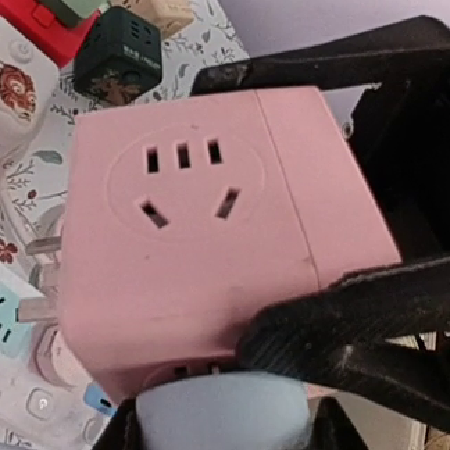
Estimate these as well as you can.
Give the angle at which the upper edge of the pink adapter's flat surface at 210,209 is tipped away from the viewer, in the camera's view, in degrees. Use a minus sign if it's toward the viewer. 41
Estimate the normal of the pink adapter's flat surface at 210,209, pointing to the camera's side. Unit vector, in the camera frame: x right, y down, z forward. [-0.04, -0.63, -0.77]
